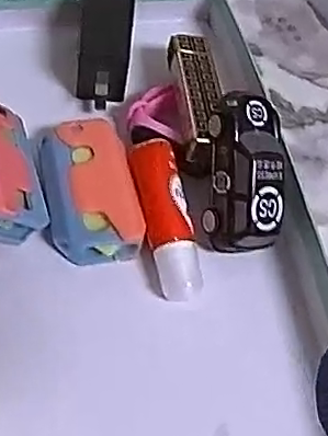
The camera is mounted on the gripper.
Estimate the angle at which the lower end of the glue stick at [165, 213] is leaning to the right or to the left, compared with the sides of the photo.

Right by 12°

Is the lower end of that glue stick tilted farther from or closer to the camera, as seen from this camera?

Closer

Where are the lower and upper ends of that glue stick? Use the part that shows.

[183, 301] and [145, 126]

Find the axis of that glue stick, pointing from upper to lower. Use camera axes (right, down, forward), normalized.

x=0.21, y=0.93, z=-0.29

